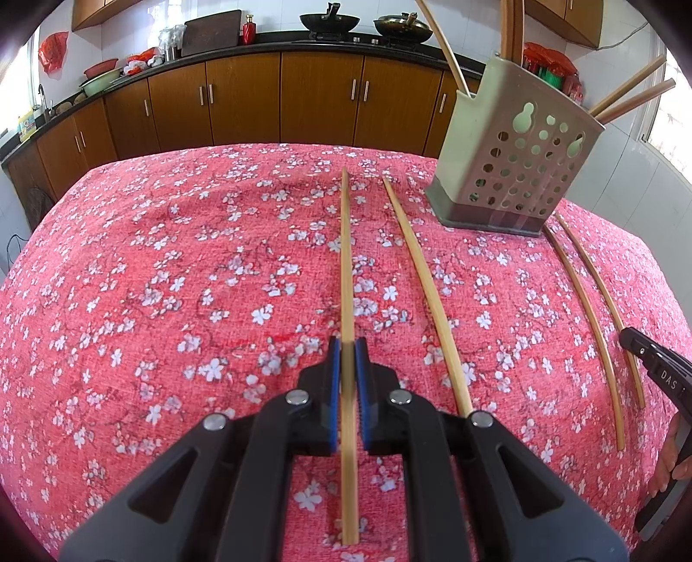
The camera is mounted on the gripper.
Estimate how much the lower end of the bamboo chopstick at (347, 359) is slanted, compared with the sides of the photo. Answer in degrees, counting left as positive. -1
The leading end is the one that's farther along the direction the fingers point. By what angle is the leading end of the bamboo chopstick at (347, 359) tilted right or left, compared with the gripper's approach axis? 0 deg.
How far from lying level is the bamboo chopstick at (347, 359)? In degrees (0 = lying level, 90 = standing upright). 0 deg.
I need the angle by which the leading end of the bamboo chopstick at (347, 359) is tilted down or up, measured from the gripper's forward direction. Up by 37 deg.
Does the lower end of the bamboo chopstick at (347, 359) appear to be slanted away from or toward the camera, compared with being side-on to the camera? Toward the camera.
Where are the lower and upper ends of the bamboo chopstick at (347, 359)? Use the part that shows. (350, 545) and (344, 167)
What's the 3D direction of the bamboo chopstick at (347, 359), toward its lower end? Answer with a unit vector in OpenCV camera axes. x=0.01, y=0.79, z=-0.62
